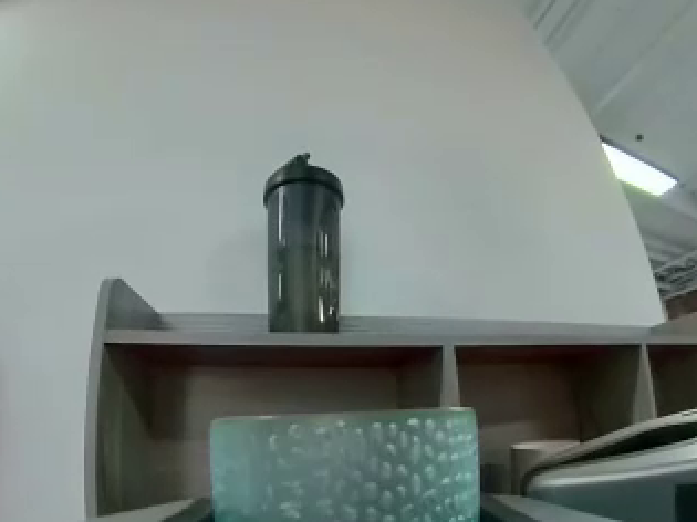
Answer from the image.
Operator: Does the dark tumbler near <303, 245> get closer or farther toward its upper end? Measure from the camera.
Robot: Farther
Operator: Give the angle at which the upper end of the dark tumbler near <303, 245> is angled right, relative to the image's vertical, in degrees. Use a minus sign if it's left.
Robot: 2
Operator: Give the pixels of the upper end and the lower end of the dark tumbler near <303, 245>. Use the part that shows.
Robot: <306, 155> and <301, 330>
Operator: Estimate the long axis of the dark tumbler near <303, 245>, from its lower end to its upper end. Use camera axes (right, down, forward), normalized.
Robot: [-0.01, -0.94, 0.35]
